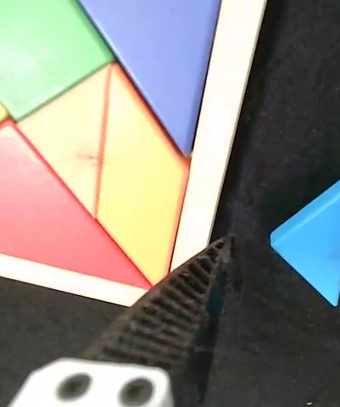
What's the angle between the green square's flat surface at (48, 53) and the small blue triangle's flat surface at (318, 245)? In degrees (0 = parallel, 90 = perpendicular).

2°.

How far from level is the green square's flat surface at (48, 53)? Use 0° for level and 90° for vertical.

3°.

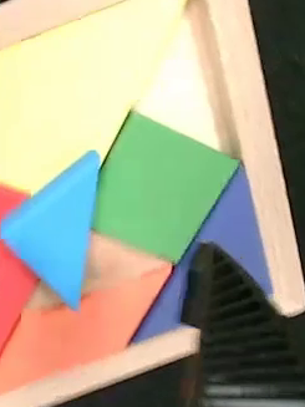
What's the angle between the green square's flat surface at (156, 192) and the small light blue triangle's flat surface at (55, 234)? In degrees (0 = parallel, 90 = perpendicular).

1°.

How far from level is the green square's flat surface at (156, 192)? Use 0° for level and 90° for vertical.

3°.

